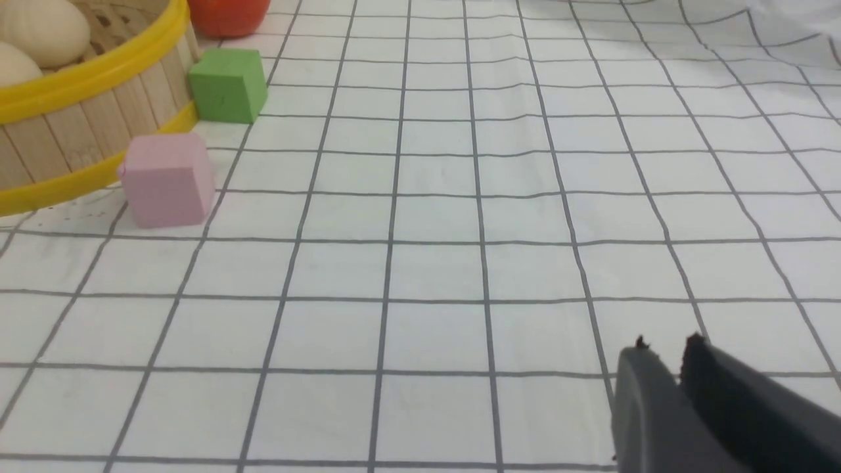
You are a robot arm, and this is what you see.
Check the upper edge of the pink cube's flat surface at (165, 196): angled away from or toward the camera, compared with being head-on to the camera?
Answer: toward
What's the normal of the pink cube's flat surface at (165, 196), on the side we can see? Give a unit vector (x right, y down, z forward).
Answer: [0.14, 0.65, -0.75]
